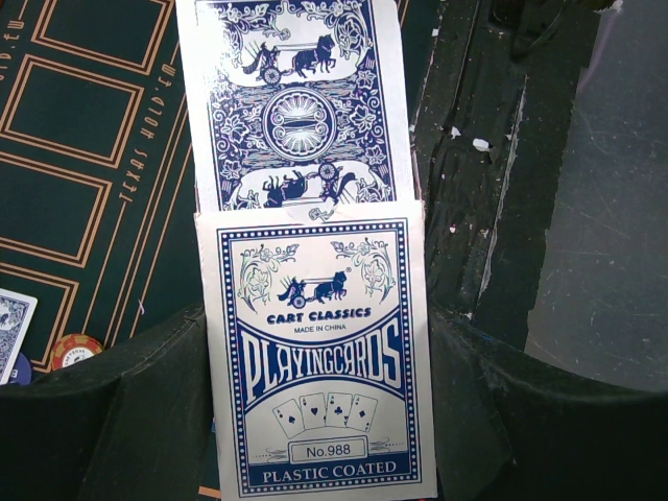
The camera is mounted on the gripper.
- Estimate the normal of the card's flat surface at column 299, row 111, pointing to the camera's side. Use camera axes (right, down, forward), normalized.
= [0.11, -0.04, -0.99]
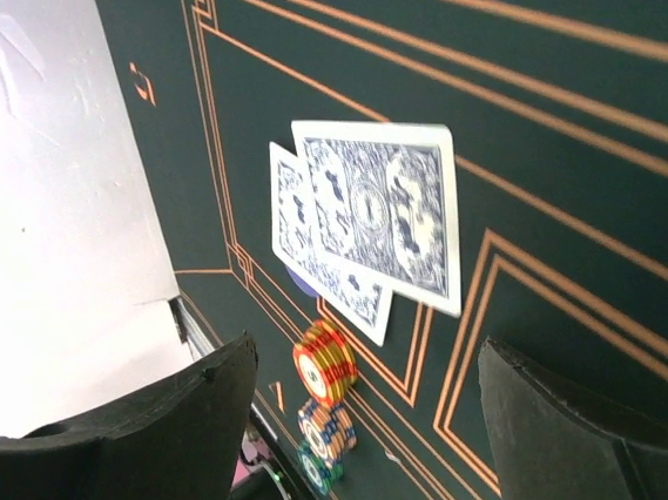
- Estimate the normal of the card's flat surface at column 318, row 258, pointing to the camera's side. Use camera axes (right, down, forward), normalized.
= [-0.79, 0.31, -0.53]
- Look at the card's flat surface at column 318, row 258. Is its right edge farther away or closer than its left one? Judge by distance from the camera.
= Closer
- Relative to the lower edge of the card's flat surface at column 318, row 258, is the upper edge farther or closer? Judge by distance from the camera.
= Closer
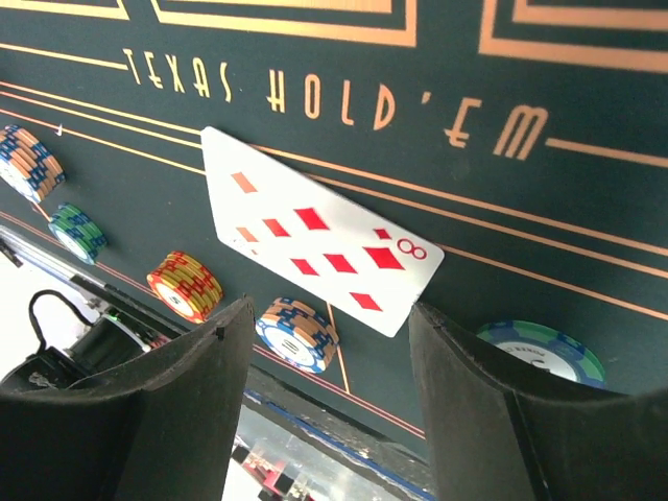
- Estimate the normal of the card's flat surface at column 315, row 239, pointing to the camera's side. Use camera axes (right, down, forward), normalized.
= [-0.51, 0.67, -0.55]
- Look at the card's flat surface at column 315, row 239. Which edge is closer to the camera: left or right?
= Right
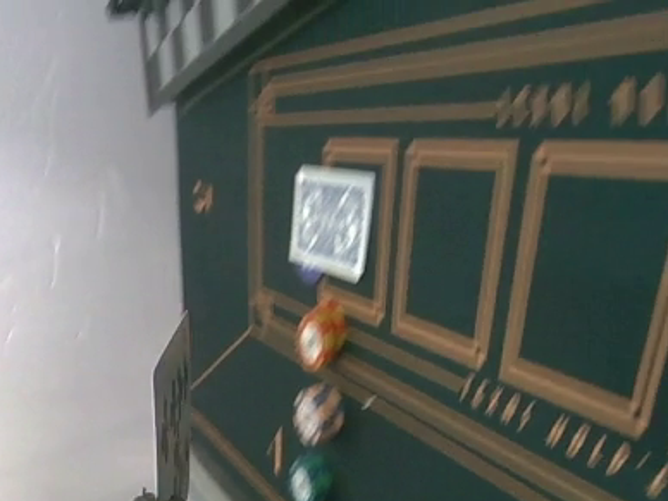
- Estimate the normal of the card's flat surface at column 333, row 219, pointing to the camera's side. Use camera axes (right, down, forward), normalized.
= [-0.84, 0.02, -0.55]
